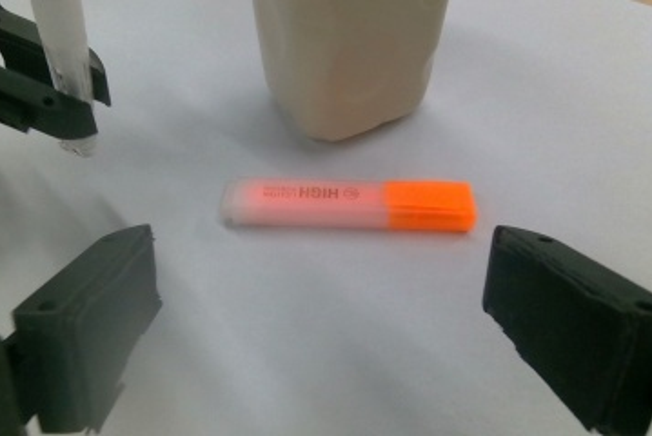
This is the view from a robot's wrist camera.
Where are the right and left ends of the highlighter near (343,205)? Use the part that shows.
(477,210) and (220,201)

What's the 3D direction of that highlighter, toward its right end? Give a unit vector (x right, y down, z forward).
(1.00, 0.04, -0.01)

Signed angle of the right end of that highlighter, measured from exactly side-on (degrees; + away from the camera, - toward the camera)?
2

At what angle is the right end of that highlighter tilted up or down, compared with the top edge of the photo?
2° down

